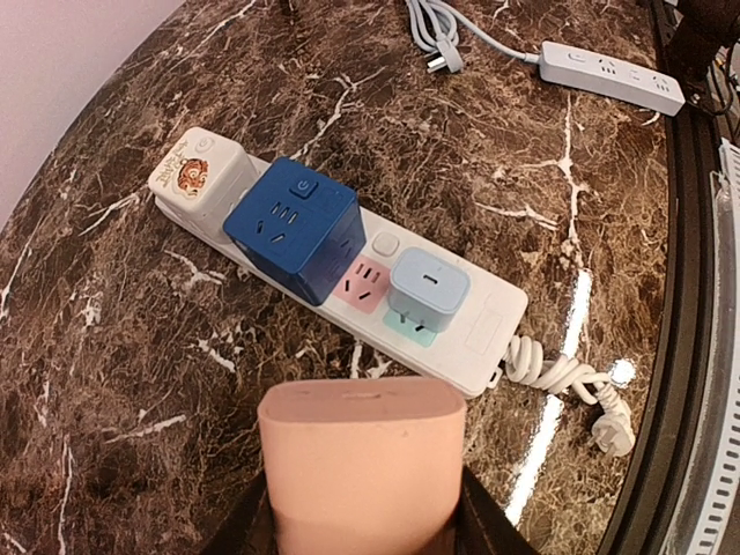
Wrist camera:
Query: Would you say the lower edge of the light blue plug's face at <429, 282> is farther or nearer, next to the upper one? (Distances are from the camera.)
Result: nearer
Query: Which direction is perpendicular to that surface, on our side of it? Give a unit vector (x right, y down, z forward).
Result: (-0.05, -0.37, -0.93)
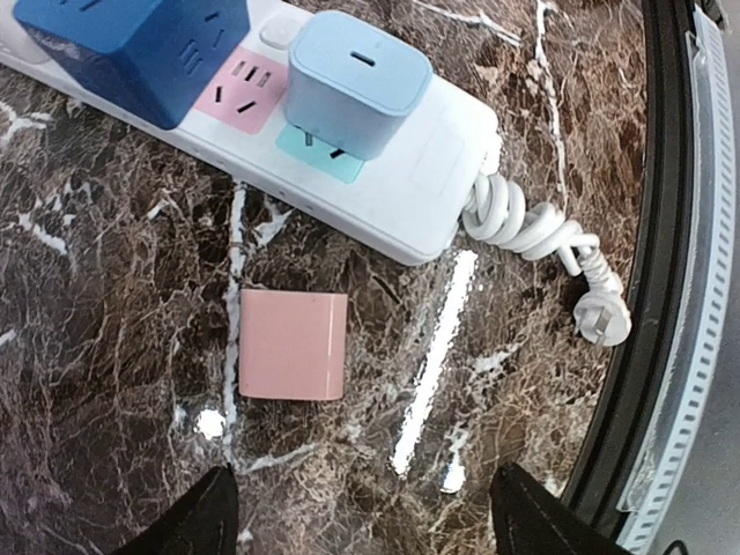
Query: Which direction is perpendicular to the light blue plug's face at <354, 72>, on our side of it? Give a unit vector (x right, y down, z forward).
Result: (0.20, -0.04, -0.98)
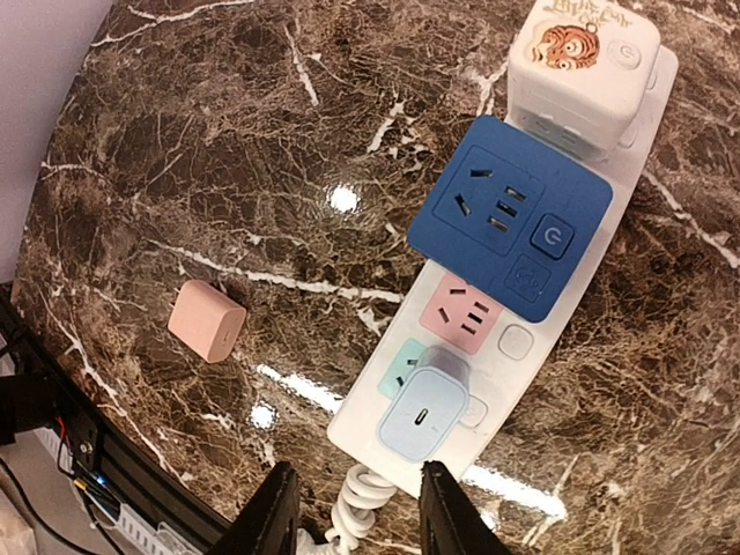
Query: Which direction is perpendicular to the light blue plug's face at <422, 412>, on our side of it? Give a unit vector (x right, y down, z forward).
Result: (-0.24, 0.01, -0.97)
